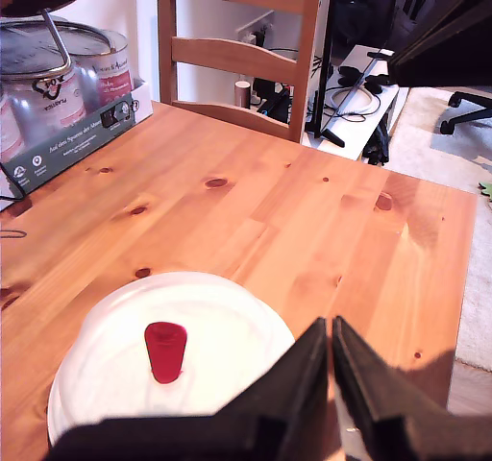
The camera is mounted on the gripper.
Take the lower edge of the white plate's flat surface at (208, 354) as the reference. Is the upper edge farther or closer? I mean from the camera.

Farther

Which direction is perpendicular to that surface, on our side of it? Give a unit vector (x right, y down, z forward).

[0.01, -0.71, -0.71]

